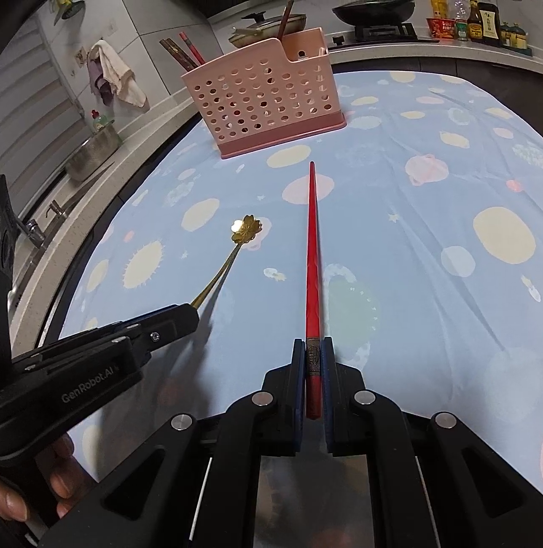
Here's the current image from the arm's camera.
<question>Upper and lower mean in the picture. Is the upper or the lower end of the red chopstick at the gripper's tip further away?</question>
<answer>upper</answer>
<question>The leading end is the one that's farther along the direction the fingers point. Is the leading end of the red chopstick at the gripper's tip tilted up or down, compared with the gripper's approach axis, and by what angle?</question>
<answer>up by 33 degrees</answer>
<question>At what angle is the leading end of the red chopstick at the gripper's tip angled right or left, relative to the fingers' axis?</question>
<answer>0 degrees</answer>
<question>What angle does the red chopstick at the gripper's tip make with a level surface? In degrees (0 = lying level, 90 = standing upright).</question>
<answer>8 degrees</answer>
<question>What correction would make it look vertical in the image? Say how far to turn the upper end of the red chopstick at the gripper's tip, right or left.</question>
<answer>0 degrees</answer>
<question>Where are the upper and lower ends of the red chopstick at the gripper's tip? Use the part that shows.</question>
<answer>(x=312, y=162) and (x=314, y=419)</answer>
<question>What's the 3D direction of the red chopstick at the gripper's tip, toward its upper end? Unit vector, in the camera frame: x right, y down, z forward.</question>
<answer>x=0.10, y=-0.71, z=0.69</answer>
